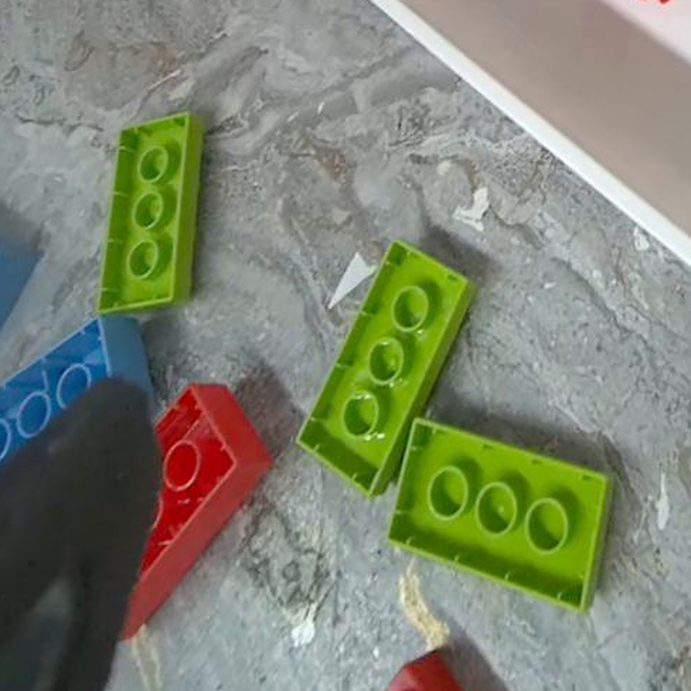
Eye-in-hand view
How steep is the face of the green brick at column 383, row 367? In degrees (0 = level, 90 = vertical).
2 degrees
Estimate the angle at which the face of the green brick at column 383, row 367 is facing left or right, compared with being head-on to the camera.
28 degrees left
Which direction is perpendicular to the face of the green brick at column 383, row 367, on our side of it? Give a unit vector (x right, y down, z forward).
[-0.50, -0.13, -0.86]
